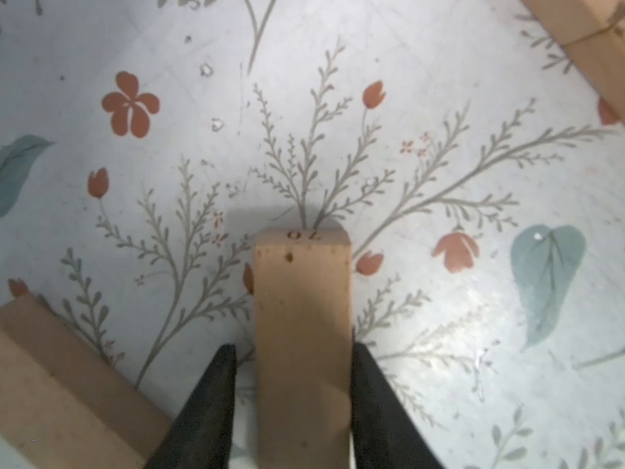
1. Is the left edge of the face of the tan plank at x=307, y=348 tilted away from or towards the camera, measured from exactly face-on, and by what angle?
0 deg.
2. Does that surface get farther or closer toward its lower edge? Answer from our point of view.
Farther.
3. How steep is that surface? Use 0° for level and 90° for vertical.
1 deg.
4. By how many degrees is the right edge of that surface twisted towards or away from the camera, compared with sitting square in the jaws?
2 deg towards.
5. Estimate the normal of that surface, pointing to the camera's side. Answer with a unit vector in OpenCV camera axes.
(0.03, 0.27, -0.96)
